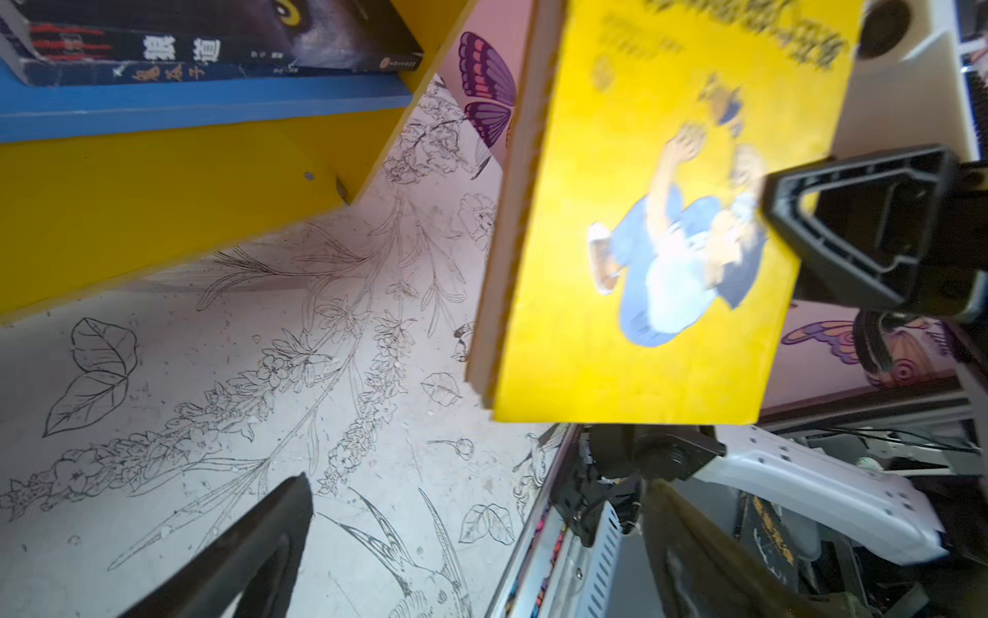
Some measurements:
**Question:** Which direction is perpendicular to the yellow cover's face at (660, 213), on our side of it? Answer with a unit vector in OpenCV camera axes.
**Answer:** (0.34, 0.19, -0.92)

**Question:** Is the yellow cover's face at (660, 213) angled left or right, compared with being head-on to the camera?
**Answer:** Right.

